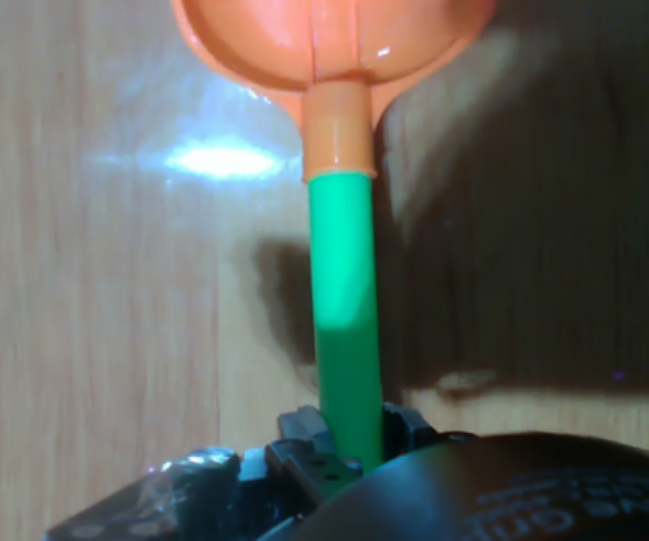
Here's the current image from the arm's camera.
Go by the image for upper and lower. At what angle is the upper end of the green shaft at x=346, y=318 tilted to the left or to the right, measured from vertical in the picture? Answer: 3° left
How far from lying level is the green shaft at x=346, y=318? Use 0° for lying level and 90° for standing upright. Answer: 24°
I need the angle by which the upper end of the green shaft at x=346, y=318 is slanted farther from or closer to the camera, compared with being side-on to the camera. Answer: 4° farther
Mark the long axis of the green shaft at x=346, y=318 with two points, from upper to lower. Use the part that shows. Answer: x=339, y=172 and x=353, y=469
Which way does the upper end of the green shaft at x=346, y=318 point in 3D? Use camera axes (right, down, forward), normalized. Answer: [-0.04, -0.99, 0.14]
